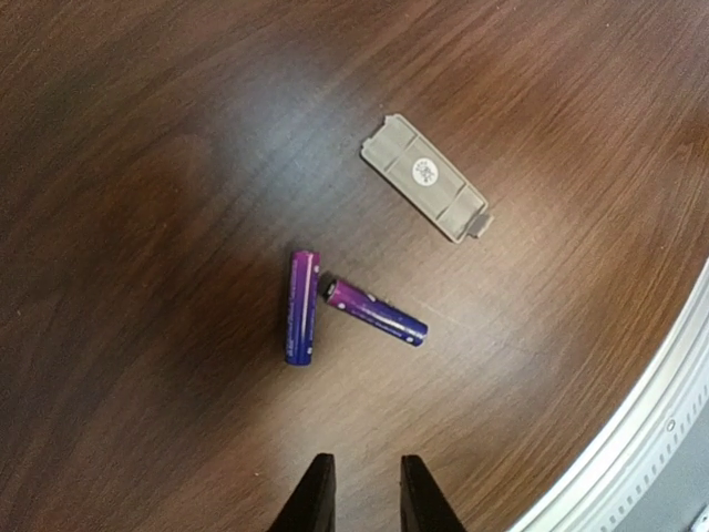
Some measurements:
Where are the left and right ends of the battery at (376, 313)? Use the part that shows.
(327, 288) and (425, 338)

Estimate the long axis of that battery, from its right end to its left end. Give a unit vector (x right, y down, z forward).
(-0.86, -0.47, -0.20)

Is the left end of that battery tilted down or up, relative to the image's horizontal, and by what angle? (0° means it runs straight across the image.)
27 degrees up

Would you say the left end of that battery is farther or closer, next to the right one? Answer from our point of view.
Closer

